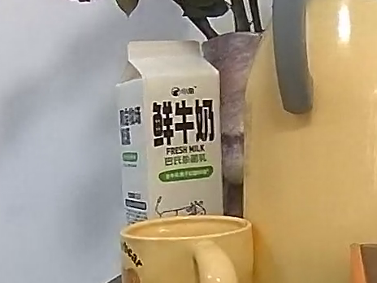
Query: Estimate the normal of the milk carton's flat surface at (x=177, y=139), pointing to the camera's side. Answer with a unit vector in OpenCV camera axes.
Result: [0.39, -0.02, -0.92]
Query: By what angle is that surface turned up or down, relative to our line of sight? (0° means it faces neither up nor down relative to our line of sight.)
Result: 2° up.
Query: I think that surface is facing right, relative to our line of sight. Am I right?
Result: Yes.
